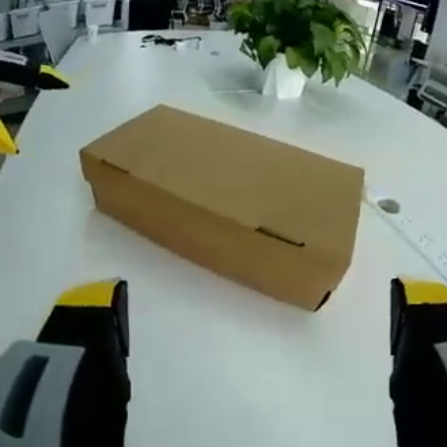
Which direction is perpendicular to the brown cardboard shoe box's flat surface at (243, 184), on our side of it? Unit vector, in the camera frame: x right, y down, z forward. x=0.07, y=-0.70, z=-0.71
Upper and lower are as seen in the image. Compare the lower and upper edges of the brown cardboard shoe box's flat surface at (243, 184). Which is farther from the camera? upper
